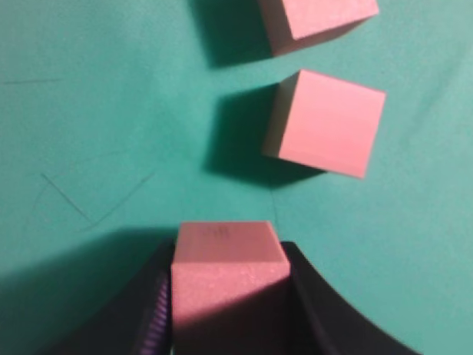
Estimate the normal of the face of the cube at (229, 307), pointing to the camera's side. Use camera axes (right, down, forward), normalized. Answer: [0.06, 0.24, -0.97]
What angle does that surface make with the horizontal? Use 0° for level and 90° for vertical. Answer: 9 degrees
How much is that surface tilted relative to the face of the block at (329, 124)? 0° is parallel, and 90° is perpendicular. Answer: 8 degrees
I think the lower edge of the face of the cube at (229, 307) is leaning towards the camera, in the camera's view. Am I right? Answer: no
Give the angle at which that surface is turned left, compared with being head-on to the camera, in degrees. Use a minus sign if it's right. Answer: -3
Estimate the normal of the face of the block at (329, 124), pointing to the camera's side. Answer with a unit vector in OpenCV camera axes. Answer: [0.10, 0.11, -0.99]
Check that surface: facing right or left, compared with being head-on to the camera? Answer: right
